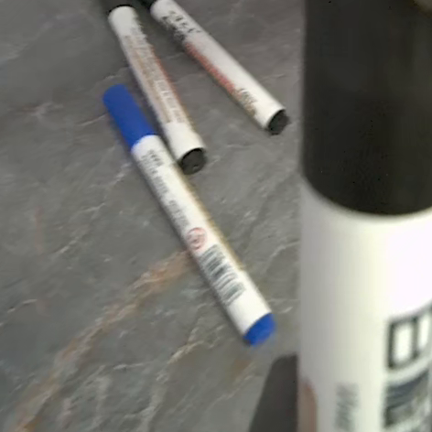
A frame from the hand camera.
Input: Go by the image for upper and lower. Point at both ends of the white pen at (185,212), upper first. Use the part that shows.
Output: (108,88) and (265,340)
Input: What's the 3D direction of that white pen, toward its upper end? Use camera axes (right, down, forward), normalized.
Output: [-0.54, -0.75, 0.38]
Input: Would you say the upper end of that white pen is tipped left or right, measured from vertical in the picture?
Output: Left.
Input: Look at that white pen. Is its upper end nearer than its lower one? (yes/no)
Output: No.
